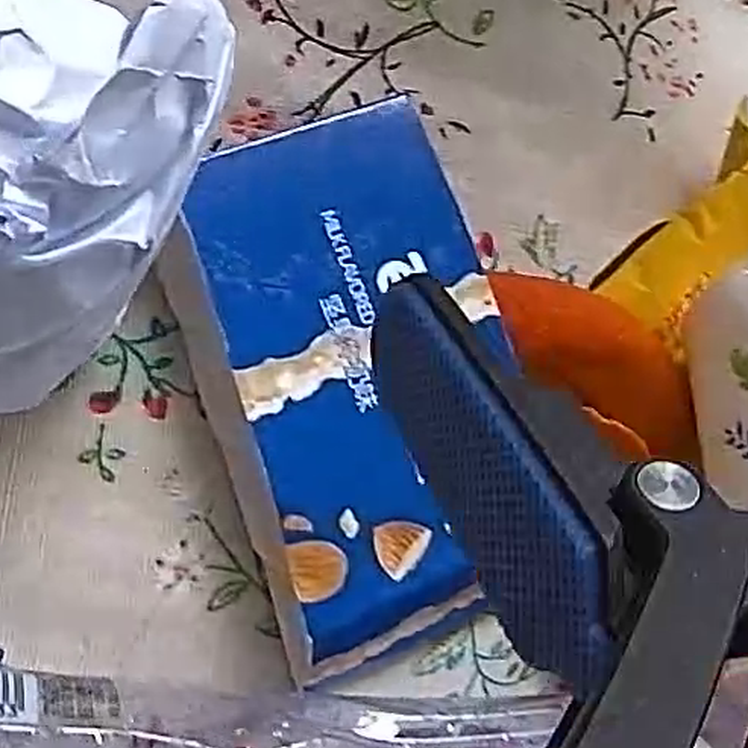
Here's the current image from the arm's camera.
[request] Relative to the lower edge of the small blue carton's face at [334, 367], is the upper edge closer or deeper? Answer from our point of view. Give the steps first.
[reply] Normal (right, down, forward): (0.37, -0.13, -0.92)
Result: Deeper
